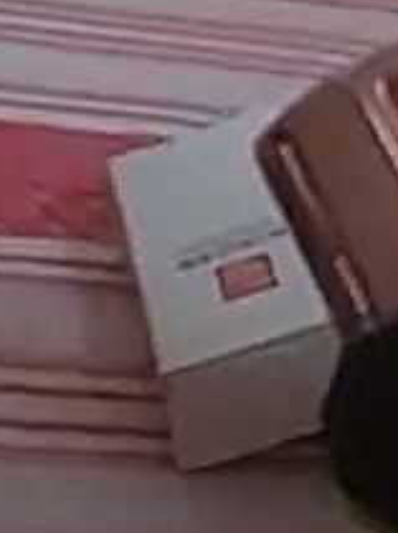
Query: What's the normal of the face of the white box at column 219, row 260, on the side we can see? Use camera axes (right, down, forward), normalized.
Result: [-0.18, -0.76, -0.62]
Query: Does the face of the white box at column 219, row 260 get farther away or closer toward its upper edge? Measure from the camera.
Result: Farther away.
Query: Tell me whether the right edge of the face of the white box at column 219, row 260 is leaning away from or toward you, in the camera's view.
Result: Toward.
